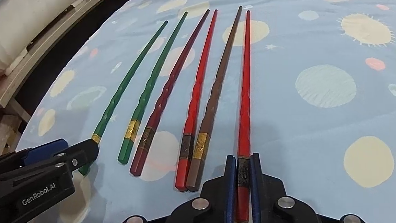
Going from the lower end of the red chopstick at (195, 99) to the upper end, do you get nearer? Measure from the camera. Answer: nope
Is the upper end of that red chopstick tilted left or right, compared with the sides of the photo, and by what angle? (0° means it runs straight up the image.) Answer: 11° right
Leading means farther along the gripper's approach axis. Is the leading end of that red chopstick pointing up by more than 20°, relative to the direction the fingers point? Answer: yep
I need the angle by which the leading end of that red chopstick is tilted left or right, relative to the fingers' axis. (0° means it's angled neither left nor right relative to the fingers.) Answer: 0°
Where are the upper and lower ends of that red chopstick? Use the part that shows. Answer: (216, 9) and (180, 191)
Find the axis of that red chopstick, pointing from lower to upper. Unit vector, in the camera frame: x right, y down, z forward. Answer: (0.14, -0.78, 0.61)
